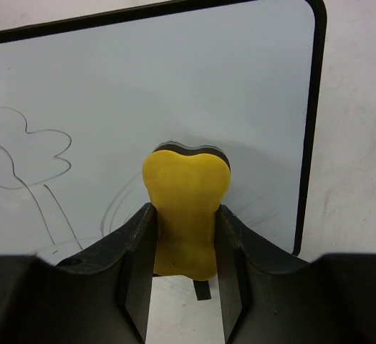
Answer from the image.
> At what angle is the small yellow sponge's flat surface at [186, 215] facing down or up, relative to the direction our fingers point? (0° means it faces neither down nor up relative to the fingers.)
Up by 31°
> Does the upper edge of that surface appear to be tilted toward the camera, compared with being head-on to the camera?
Yes
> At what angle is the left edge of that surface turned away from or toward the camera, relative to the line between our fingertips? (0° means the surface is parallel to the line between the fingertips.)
Away by 7°
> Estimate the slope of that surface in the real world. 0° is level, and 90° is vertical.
24°
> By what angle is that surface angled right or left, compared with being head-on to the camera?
Left by 8°
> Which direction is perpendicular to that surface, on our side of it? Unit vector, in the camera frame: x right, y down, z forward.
[-0.12, 0.32, -0.94]
